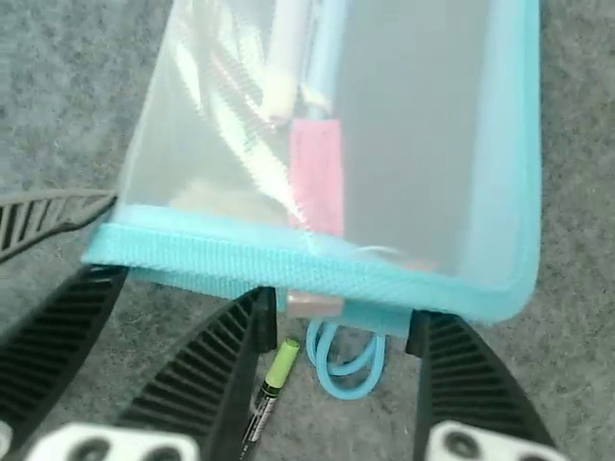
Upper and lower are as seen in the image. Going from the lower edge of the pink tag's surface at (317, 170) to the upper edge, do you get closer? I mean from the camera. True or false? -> False
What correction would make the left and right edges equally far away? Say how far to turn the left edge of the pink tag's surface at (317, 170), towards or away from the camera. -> Turn it 5 deg away from the camera
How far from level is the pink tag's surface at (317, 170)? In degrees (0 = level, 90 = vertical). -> 30 deg
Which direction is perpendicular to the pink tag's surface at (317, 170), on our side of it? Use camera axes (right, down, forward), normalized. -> (0.06, -0.35, -0.93)
